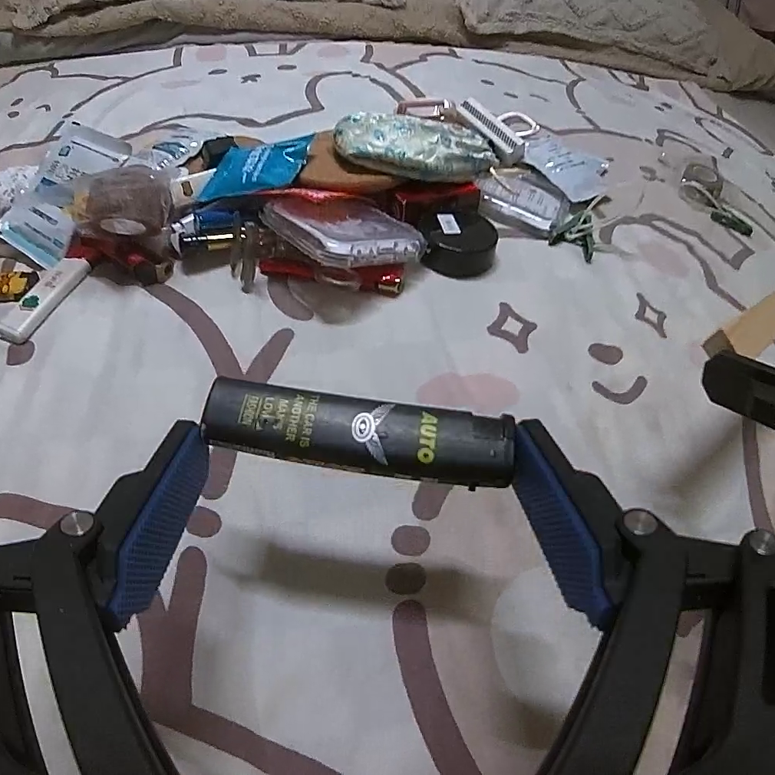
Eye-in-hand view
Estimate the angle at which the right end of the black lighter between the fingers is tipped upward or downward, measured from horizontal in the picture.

downward by 9 degrees

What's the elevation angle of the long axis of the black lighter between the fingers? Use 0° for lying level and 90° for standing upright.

2 degrees

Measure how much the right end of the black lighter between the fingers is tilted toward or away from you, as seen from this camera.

toward me by 3 degrees

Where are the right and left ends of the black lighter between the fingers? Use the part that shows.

(515, 455) and (203, 406)

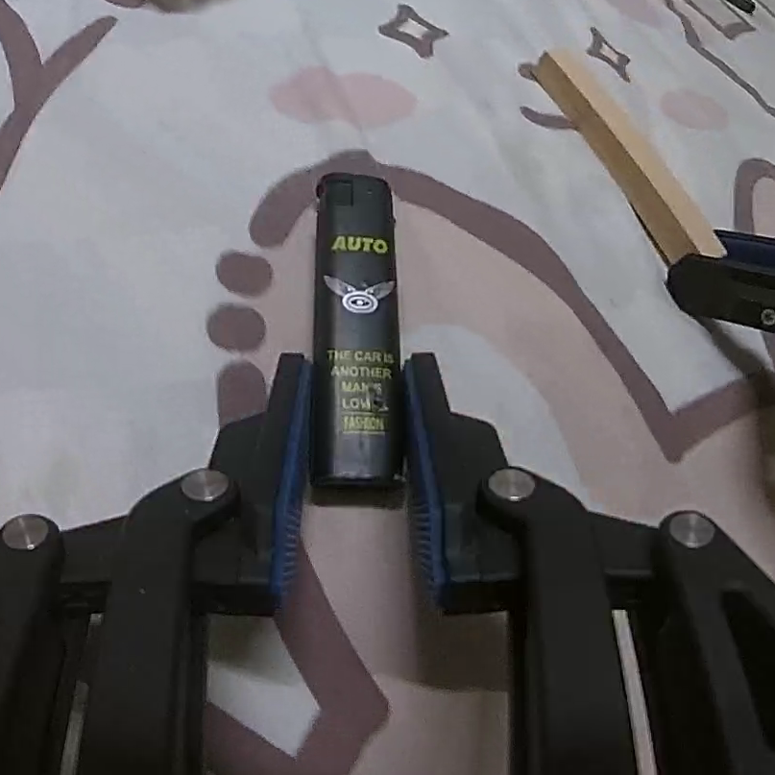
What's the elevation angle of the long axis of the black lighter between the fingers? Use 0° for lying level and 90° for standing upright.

2 degrees

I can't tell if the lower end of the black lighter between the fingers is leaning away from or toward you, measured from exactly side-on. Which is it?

toward me

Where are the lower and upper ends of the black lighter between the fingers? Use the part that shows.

(358, 487) and (353, 174)

